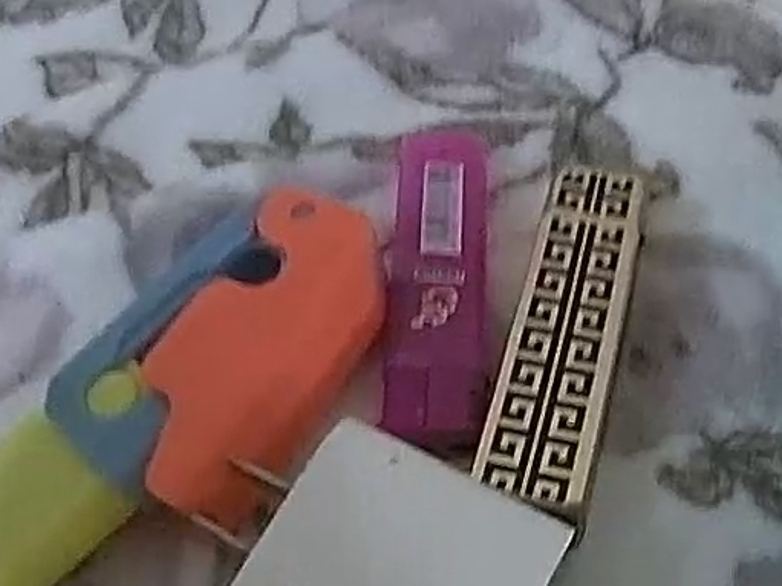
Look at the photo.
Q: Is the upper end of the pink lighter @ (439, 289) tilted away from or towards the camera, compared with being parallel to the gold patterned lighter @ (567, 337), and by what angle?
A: 4 degrees away
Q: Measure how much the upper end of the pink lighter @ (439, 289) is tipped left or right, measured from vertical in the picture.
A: 2 degrees right
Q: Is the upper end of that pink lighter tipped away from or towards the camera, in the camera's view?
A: away
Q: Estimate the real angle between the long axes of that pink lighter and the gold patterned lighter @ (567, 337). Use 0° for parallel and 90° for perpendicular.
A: 13 degrees
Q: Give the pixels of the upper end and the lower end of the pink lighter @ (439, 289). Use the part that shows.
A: (444, 129) and (432, 450)
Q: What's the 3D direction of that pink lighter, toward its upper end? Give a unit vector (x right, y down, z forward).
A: (0.06, -0.78, 0.62)
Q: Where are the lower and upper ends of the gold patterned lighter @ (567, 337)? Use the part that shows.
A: (524, 508) and (604, 166)
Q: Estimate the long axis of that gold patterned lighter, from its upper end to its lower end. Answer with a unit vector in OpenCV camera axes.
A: (-0.28, 0.78, -0.56)
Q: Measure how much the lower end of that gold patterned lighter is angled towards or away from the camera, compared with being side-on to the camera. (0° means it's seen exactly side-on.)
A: 36 degrees towards
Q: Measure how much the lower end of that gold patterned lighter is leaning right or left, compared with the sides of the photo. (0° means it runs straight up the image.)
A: 13 degrees left
